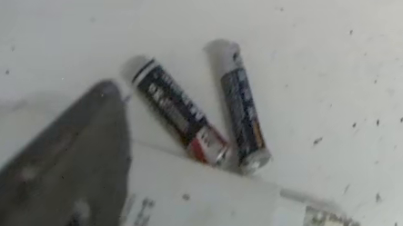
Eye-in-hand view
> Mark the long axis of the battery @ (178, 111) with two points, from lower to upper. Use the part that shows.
(224, 164) and (134, 60)
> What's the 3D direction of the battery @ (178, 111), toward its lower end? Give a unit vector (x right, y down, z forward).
[0.70, 0.70, -0.13]
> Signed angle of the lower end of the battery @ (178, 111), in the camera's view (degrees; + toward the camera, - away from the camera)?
9
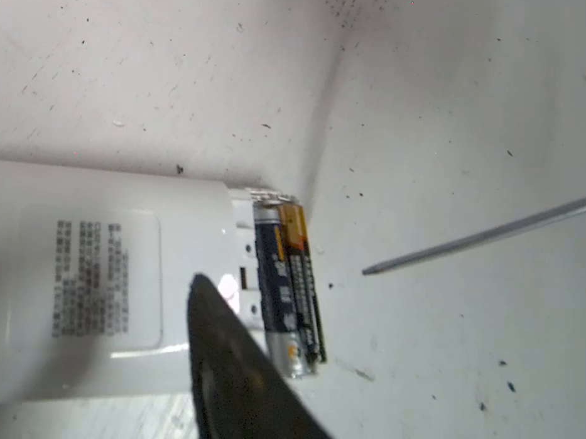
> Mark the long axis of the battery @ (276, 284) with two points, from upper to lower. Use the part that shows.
(267, 203) and (286, 377)
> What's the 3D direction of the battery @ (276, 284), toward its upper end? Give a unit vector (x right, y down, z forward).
[-0.05, -1.00, -0.02]
